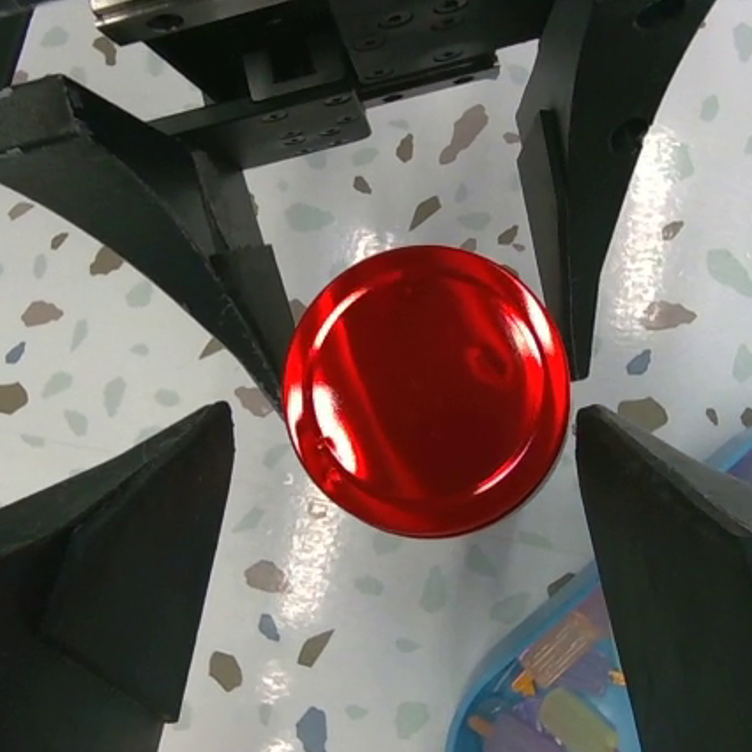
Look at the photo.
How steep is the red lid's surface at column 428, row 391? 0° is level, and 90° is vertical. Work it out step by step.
Normal (right, down, forward): (-0.17, -0.14, -0.98)
Up: (-0.20, -0.14, -0.97)
Result: 2°
